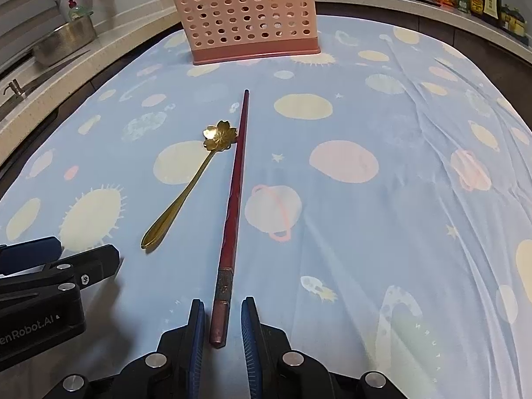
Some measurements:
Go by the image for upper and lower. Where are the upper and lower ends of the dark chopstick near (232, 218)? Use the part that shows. (246, 89) and (216, 348)
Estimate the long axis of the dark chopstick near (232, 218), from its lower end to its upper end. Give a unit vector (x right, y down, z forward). [0.02, -0.75, 0.66]
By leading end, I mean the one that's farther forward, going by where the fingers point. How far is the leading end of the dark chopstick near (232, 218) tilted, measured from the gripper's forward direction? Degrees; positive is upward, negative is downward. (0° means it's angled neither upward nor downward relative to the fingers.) 43
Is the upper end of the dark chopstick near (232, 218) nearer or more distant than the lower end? more distant
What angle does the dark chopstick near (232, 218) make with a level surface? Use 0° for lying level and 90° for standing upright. 1°
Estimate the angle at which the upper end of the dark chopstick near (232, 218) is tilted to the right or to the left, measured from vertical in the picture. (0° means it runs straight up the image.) 7° right
